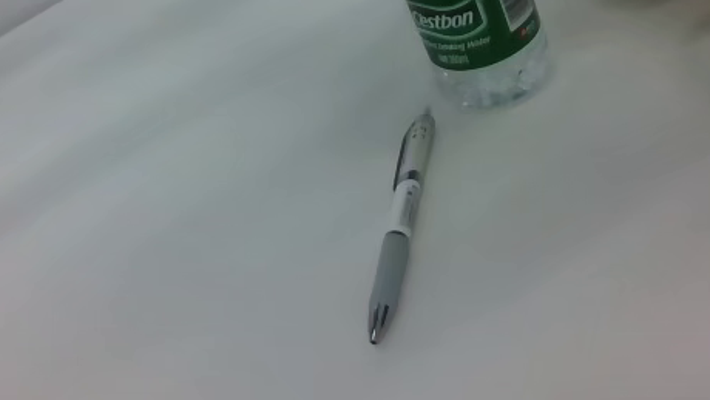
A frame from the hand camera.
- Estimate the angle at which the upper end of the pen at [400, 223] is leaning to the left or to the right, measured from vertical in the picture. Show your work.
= Ends: upper [423, 107]; lower [376, 344]
Result: 11° right
